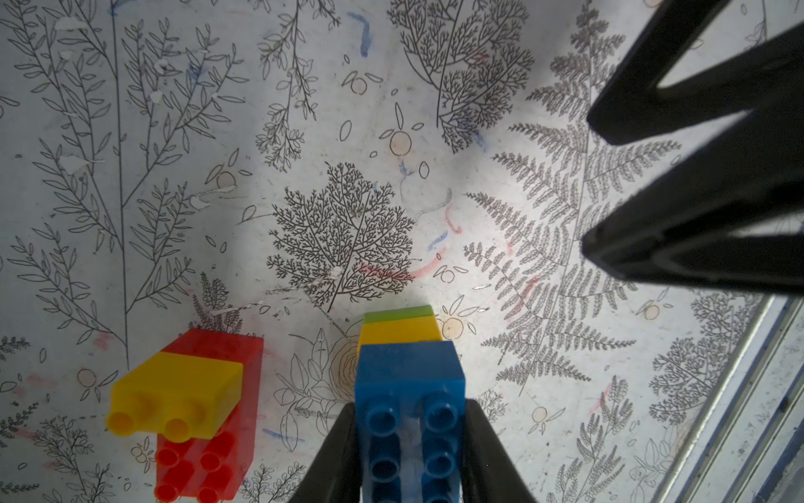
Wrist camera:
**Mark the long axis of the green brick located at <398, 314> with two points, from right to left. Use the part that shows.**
<433, 310> and <363, 318>

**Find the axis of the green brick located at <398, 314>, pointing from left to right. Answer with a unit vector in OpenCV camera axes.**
(0.99, -0.11, 0.04)

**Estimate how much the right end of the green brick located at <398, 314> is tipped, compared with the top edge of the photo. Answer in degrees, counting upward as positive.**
7

